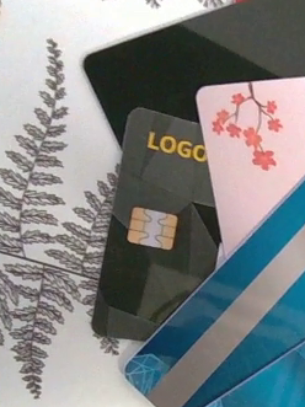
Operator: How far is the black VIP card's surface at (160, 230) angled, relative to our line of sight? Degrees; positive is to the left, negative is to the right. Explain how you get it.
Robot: Normal (right, down, forward): (0.25, -0.09, -0.96)
Result: -15
